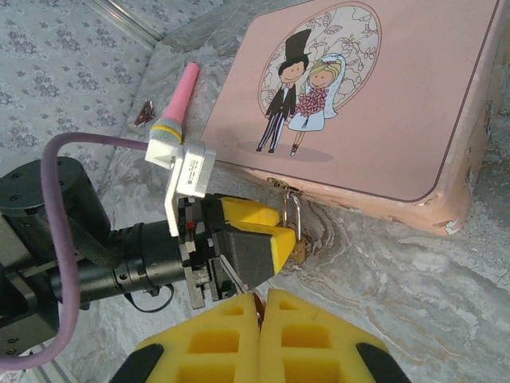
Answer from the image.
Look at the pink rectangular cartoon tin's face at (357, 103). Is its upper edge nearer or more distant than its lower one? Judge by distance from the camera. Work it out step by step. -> Normal (right, down, forward): (-0.63, -0.32, -0.71)
Result: More distant.
